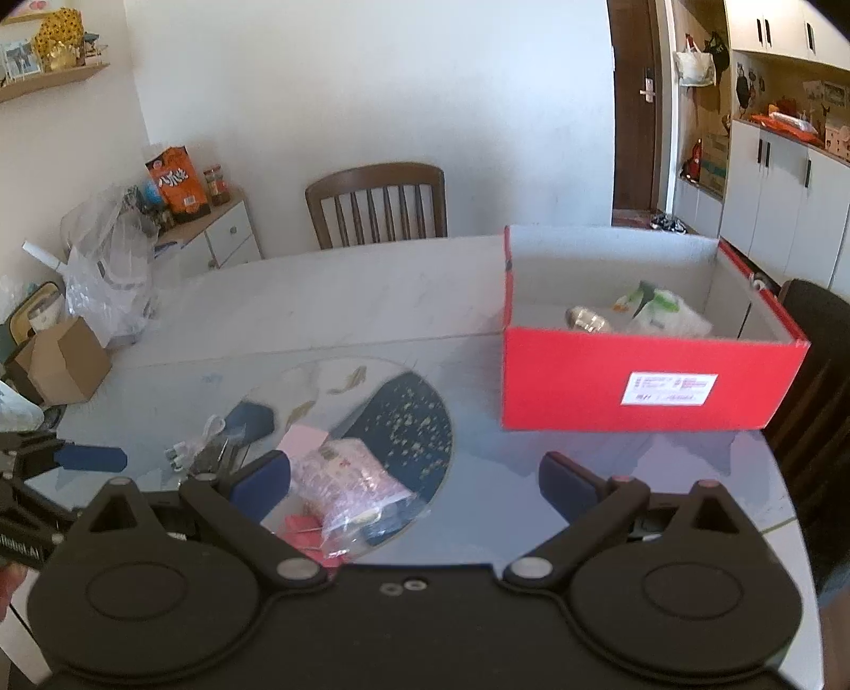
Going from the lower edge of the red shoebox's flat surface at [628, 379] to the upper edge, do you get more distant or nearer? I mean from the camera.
nearer
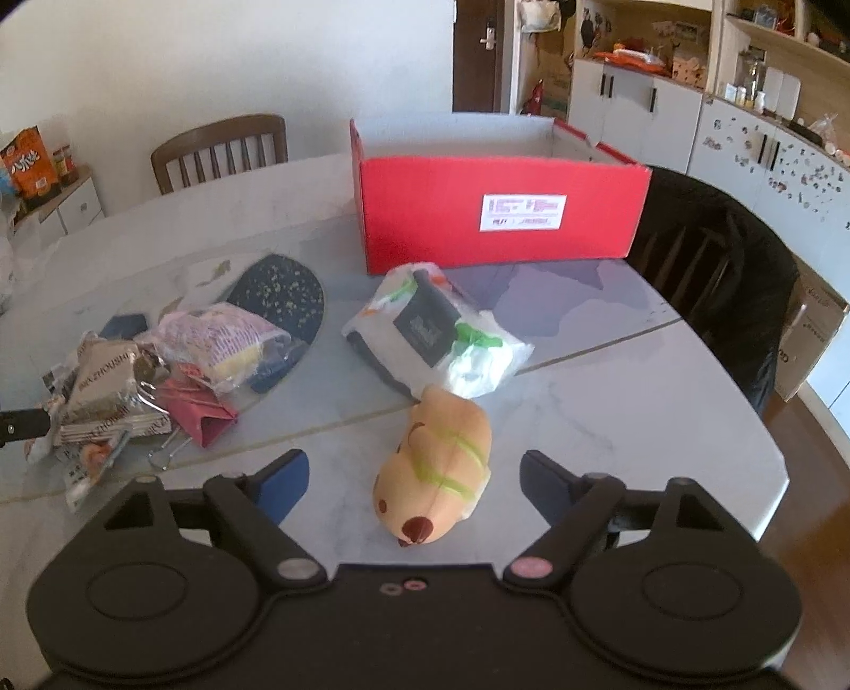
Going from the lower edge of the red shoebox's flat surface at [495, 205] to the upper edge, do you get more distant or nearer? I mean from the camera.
nearer
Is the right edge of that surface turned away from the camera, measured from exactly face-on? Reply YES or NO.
YES
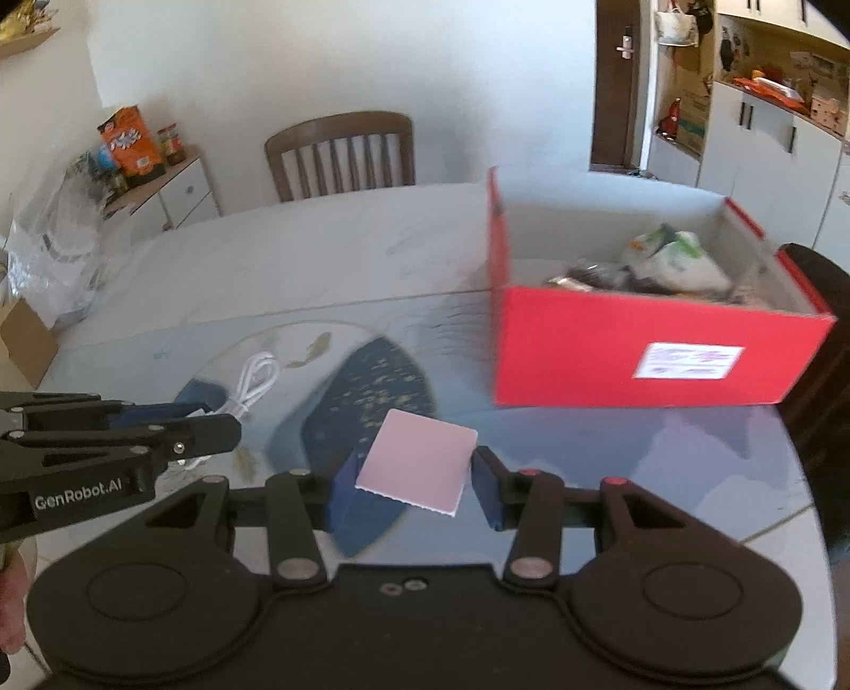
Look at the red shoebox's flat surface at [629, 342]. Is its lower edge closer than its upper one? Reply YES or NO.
NO
